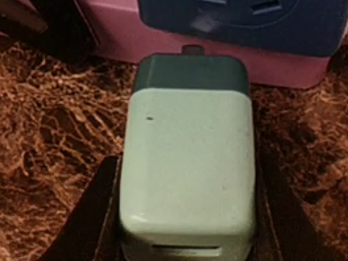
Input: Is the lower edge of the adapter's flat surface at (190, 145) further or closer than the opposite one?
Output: Closer.
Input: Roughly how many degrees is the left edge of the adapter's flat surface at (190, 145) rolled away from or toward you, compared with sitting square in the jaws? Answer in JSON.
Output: {"direction": "toward", "degrees": 1}
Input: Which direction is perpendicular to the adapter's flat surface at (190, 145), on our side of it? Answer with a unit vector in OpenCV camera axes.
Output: (-0.02, -0.55, -0.83)
